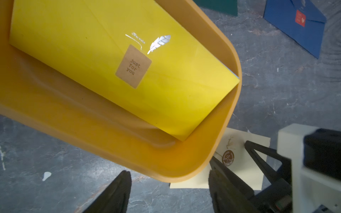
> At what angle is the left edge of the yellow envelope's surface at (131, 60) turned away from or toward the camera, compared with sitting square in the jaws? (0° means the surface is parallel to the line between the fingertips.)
6 degrees toward
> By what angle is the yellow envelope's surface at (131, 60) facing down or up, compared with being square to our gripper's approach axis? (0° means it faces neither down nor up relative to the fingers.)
5 degrees up
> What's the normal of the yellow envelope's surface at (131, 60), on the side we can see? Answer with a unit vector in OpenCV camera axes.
(0.12, 0.36, -0.92)
